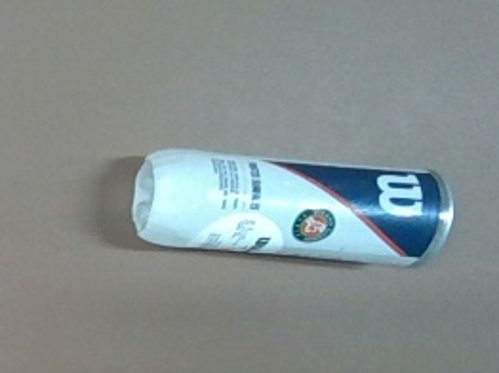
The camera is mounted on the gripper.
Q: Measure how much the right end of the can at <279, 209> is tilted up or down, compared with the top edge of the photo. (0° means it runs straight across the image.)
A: 5 deg down
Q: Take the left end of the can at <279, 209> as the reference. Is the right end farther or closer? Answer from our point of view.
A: farther
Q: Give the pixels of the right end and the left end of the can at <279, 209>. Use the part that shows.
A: <451, 225> and <134, 195>
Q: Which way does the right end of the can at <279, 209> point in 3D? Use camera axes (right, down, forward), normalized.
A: x=0.92, y=0.12, z=0.37
